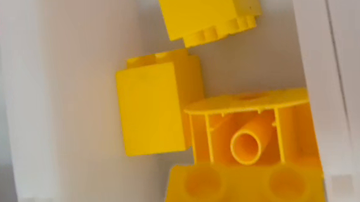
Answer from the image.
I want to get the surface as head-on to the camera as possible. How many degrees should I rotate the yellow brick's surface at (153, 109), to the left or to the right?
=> turn it right by 28°
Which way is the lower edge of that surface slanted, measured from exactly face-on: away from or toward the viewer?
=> away
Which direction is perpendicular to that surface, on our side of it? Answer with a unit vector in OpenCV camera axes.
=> x=-0.40, y=0.18, z=-0.90
